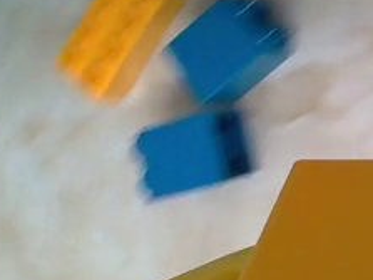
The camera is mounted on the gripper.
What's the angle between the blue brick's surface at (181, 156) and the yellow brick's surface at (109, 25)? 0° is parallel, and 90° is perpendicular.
3 degrees
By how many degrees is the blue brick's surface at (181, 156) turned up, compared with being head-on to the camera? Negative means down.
-6
